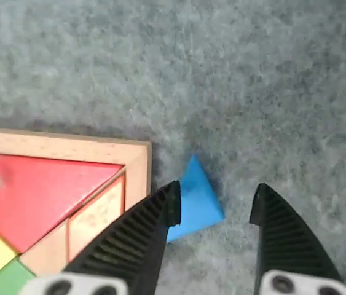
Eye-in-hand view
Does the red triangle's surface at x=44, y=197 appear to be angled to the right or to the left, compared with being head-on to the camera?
left
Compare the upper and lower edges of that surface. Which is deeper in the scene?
lower
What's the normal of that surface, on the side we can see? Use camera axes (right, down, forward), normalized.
[-0.14, 0.23, -0.96]
